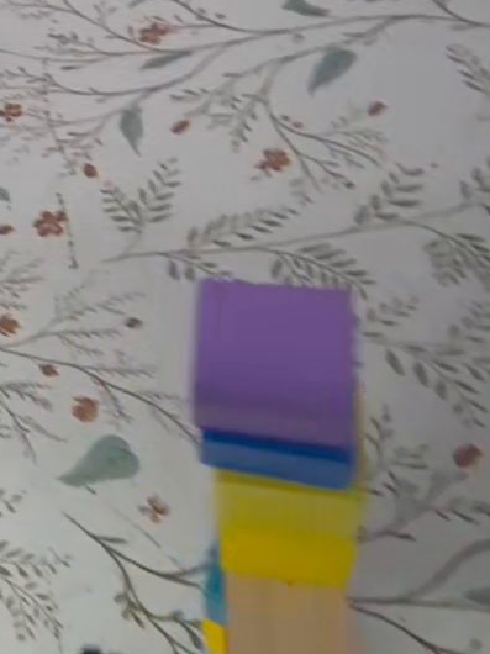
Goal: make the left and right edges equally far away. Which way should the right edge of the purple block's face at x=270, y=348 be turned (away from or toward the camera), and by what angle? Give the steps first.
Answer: Normal (right, down, forward): [0.08, -0.44, -0.89]
Result: Turn it toward the camera by 6°
